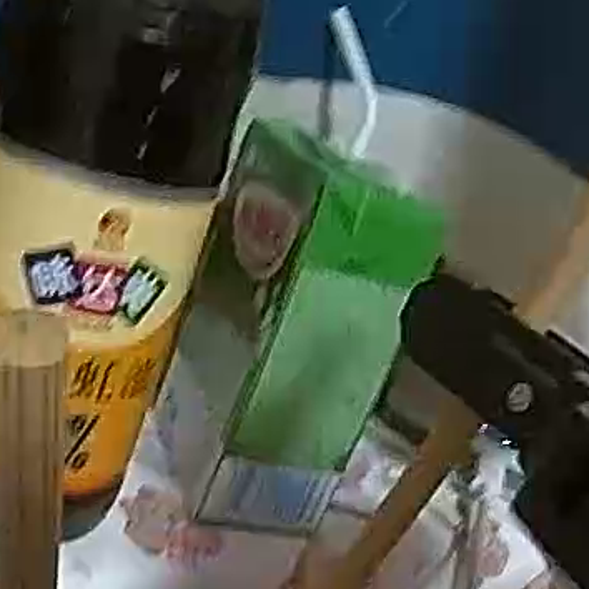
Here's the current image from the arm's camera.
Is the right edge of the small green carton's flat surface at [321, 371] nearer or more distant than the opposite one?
more distant
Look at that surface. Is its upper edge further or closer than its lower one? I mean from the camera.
closer
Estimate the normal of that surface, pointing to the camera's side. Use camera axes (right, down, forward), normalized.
x=0.33, y=0.41, z=-0.85
